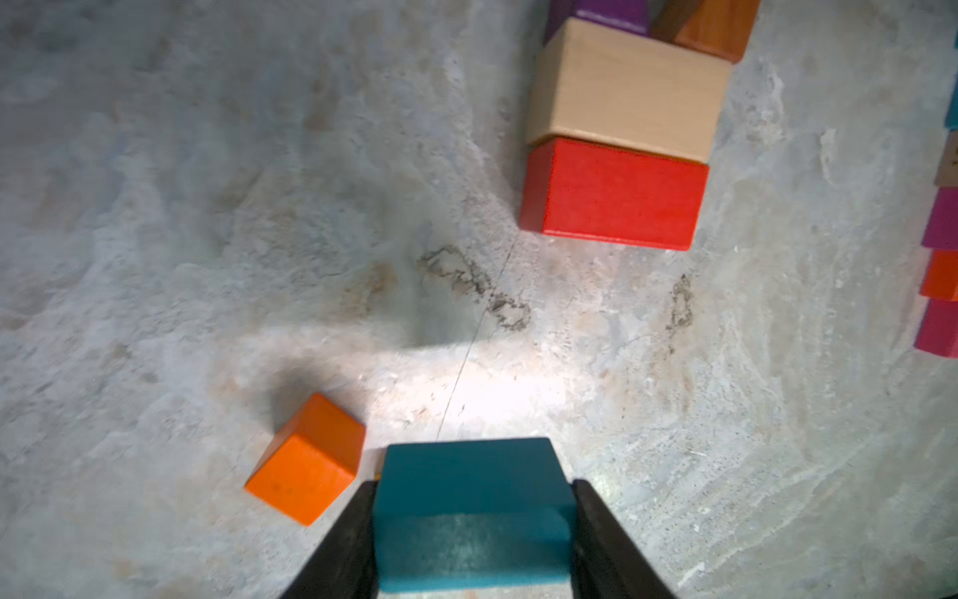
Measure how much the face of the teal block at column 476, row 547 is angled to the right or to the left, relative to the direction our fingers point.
5 deg to the right.
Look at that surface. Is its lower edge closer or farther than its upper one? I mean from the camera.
Farther.
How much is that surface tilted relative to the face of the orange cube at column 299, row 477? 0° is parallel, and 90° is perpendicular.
10 deg.
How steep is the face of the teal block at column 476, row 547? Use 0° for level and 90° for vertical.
10 deg.
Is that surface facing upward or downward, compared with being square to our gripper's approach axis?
Upward.
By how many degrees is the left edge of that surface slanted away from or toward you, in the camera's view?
7 deg toward me.
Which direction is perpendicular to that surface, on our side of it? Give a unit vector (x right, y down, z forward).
x=0.10, y=0.10, z=-0.99
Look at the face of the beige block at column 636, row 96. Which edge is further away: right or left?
The right edge.
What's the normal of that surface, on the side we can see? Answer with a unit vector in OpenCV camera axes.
x=0.15, y=0.26, z=-0.95
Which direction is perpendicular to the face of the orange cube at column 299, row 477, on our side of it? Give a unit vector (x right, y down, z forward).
x=0.15, y=0.26, z=-0.95
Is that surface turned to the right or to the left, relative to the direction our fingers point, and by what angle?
8 deg to the right.
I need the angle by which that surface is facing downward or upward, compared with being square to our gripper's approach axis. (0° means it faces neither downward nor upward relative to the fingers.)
11 deg upward.
